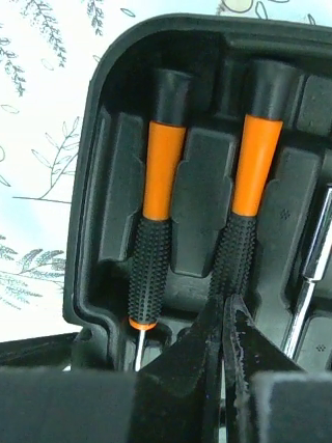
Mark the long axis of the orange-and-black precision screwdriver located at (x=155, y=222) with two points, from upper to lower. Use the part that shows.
(x=174, y=70) and (x=137, y=370)
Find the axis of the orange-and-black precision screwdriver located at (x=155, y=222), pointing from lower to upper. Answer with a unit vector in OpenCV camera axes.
[0.13, -0.93, -0.36]
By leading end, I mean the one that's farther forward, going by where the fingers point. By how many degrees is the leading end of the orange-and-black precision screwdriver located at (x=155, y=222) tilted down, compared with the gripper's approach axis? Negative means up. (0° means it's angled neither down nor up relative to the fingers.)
-64
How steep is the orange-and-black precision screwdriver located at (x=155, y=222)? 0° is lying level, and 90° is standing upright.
0°.
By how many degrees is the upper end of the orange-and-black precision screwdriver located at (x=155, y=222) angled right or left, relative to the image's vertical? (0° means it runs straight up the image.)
Right by 7°.
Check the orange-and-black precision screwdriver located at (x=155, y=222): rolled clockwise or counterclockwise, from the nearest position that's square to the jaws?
Clockwise.
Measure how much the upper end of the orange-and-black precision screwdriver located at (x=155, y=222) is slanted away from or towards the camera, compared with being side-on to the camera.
Towards by 24°.
